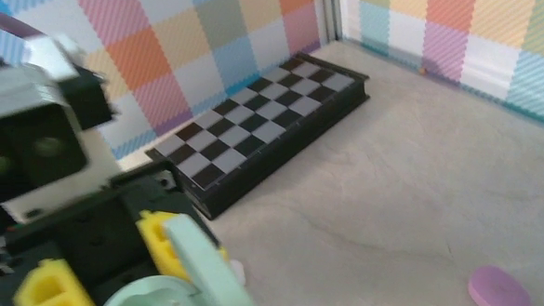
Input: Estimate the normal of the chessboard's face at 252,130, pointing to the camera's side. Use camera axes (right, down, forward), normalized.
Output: (-0.22, -0.73, -0.64)
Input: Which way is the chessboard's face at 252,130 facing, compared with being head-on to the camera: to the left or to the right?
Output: to the left
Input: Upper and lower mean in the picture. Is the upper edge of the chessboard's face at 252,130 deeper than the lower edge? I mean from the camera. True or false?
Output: true
